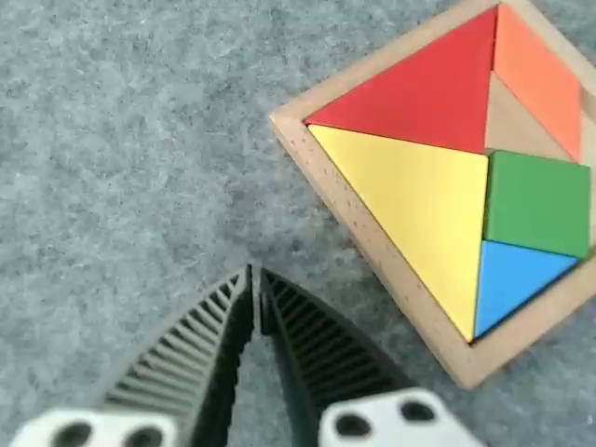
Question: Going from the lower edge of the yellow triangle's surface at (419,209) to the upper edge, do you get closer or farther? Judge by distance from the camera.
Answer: farther

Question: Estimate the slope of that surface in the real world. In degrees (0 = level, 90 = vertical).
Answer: 0 degrees

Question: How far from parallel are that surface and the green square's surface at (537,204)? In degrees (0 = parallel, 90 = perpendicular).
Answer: 1 degree

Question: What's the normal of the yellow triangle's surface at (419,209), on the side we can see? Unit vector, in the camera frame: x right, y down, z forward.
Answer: (0.00, -0.27, -0.96)

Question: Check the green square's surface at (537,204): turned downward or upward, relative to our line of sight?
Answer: upward

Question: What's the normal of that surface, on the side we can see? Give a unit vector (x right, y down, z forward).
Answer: (0.00, -0.25, -0.97)

